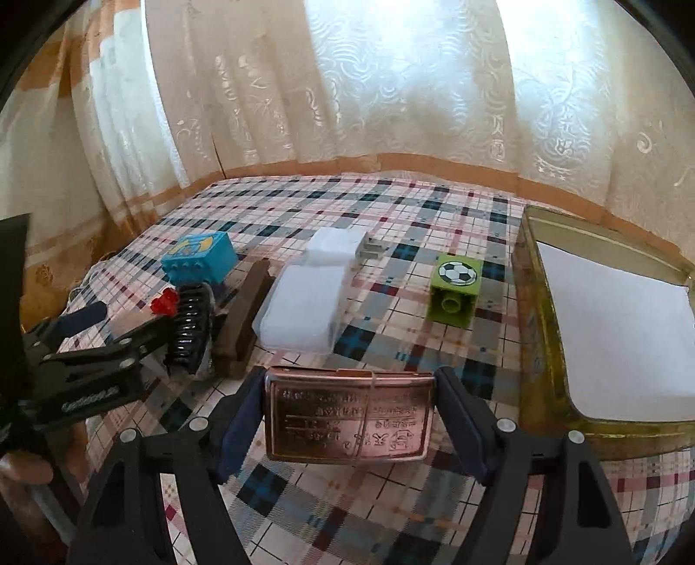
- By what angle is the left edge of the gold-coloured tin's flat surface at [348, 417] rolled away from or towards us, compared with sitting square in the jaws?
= 5 degrees towards us.
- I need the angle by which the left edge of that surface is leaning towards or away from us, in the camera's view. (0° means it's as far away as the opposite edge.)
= 5 degrees towards us.
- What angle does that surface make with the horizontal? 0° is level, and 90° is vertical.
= 35 degrees.
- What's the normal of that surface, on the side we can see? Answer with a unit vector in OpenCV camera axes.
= [0.08, -0.27, -0.96]
